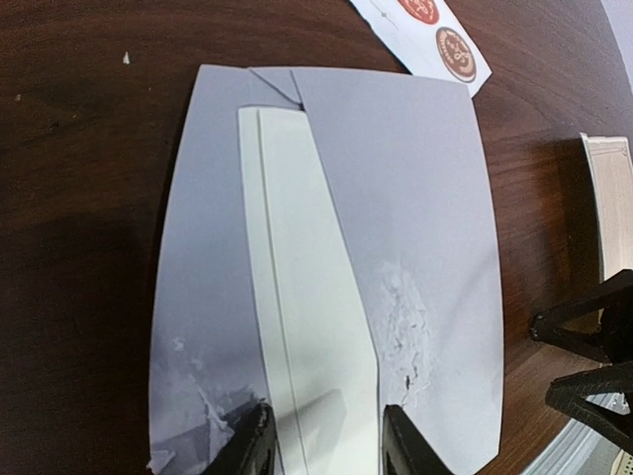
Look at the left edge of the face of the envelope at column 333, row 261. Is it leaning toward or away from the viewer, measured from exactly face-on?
Toward
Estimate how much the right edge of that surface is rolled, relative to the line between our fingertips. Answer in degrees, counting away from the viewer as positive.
27
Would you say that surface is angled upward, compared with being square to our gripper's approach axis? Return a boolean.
True
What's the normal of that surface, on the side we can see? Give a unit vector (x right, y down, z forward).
x=0.42, y=-0.03, z=-0.91
